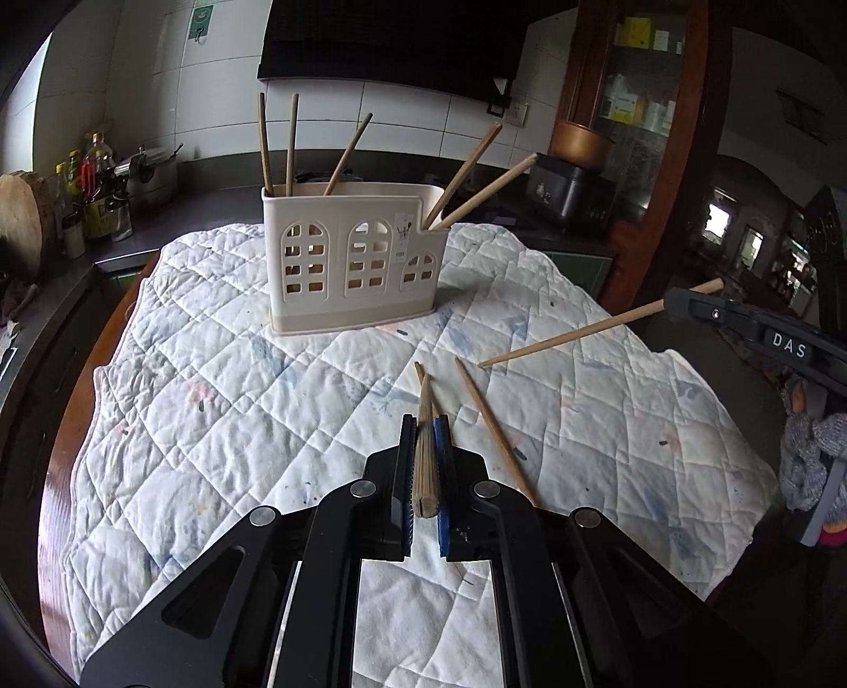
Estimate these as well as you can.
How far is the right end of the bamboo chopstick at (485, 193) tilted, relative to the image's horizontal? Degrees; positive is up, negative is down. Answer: 37
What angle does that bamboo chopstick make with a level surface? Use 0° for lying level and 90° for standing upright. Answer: 52 degrees
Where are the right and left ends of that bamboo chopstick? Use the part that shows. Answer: (537, 156) and (434, 233)
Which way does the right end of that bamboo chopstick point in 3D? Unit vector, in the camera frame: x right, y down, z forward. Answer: [0.73, -0.49, -0.48]
